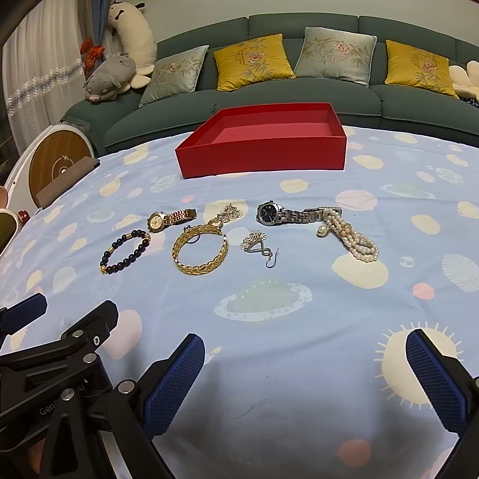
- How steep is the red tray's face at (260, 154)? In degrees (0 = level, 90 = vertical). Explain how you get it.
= Normal (right, down, forward): (-0.19, 0.70, -0.69)
Up: (-0.20, -0.73, -0.65)
Result: 89 degrees
